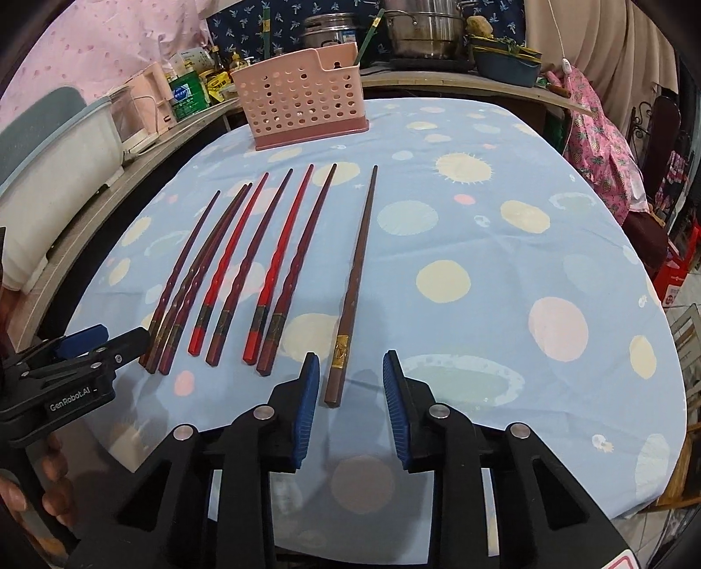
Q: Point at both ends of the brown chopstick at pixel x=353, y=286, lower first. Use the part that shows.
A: x=331, y=407 and x=375, y=165
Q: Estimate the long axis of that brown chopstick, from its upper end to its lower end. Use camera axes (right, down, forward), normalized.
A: x=-0.15, y=0.78, z=-0.61
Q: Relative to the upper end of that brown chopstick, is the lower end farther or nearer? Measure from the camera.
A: Nearer.
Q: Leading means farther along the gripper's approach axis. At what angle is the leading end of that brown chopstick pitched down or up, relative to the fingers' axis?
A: Up by 39°.
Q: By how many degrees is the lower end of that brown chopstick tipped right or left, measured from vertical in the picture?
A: Left by 10°.
